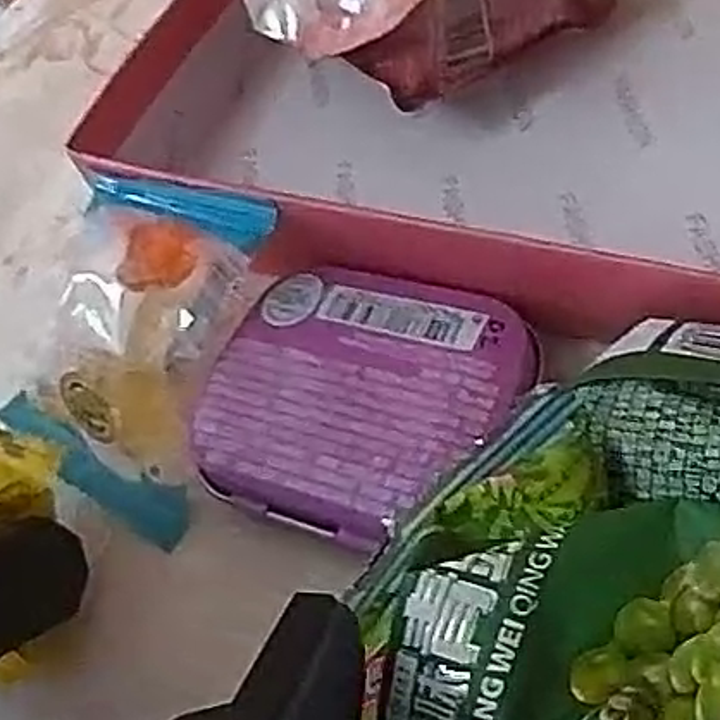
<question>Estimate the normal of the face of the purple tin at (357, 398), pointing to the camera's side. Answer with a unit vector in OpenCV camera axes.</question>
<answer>[-0.36, -0.53, -0.77]</answer>
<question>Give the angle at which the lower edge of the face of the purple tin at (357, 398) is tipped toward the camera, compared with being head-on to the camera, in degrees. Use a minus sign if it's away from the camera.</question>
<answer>33</answer>
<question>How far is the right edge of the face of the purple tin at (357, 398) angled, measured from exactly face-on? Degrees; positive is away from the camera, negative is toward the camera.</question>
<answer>-25</answer>
